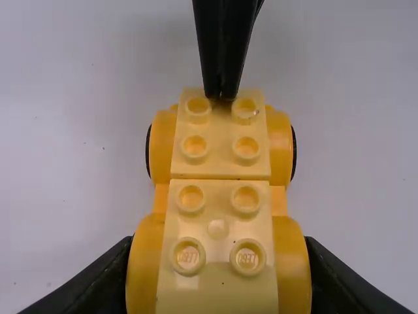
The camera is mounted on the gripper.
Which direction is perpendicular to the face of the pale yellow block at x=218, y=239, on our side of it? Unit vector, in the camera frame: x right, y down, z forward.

x=-0.04, y=-0.45, z=-0.89

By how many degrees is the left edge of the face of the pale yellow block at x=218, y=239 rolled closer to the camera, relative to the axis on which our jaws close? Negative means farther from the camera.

-1

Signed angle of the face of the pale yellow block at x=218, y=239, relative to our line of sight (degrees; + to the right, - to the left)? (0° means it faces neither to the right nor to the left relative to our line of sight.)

0

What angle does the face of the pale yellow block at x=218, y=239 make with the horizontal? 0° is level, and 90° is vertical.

2 degrees

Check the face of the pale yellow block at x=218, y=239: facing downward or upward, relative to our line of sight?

Upward

